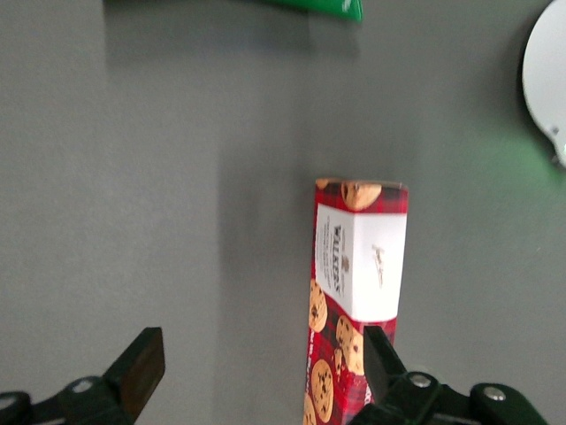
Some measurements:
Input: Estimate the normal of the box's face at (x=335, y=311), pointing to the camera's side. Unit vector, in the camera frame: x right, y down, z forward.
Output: (-0.96, 0.00, -0.27)
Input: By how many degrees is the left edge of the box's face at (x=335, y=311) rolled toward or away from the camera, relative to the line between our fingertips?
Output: 74 deg away from the camera
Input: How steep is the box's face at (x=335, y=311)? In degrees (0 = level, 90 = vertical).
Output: 86 deg
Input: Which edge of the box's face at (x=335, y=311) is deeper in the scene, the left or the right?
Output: the left edge
